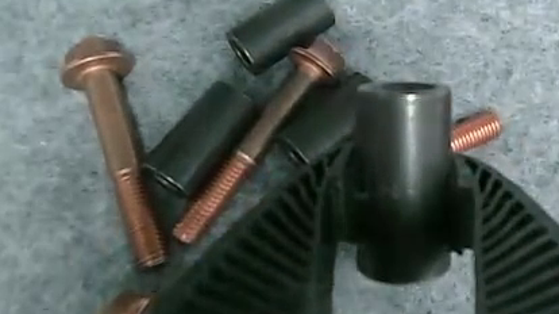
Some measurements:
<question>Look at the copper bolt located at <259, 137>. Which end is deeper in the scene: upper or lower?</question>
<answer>upper</answer>
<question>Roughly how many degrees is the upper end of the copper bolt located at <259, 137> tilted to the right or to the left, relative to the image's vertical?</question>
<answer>right by 36 deg</answer>
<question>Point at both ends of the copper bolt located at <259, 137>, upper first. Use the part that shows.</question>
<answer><328, 42> and <182, 243></answer>
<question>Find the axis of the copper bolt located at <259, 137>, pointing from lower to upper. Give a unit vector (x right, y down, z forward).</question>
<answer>[0.55, -0.82, 0.16]</answer>
